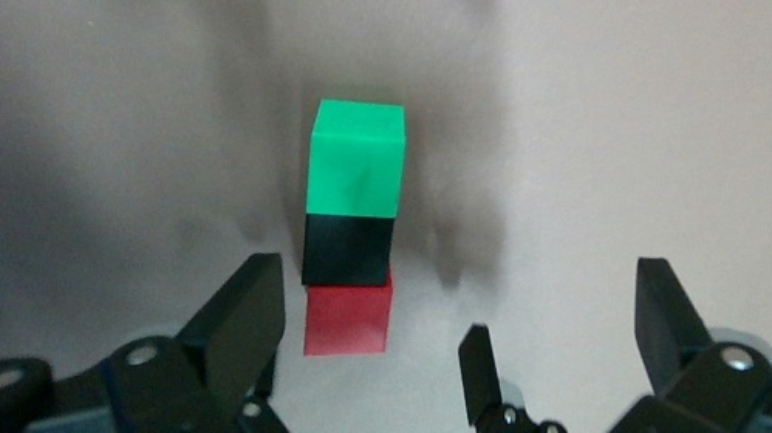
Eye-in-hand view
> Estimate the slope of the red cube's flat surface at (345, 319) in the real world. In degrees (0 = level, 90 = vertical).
4 deg
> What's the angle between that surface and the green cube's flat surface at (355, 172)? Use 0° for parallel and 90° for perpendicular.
5 deg
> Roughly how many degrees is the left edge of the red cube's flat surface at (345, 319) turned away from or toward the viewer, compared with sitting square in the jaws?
Toward by 13 deg
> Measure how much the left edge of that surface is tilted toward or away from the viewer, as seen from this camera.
Toward by 3 deg
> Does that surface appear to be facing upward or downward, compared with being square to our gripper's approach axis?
Down
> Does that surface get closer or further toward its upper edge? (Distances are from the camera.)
Closer
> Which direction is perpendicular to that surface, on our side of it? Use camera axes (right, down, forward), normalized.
(0.07, 0.57, -0.82)
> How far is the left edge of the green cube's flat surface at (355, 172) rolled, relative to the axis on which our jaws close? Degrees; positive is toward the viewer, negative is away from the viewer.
10
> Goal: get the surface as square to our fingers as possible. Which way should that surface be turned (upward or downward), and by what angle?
Turn it up by 14 deg
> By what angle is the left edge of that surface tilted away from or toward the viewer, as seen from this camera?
Away by 3 deg
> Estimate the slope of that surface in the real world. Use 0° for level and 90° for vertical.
1 deg
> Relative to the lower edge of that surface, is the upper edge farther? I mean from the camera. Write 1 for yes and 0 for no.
0
